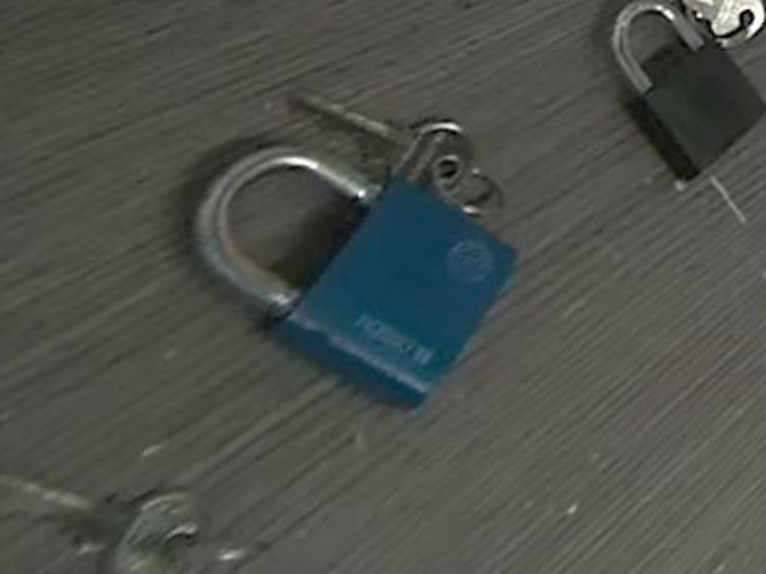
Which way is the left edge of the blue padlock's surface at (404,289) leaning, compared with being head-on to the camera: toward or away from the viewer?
toward the viewer
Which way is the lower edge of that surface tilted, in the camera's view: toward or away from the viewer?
toward the viewer
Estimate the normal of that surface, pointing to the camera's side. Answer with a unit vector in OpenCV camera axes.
(0.39, -0.29, -0.87)
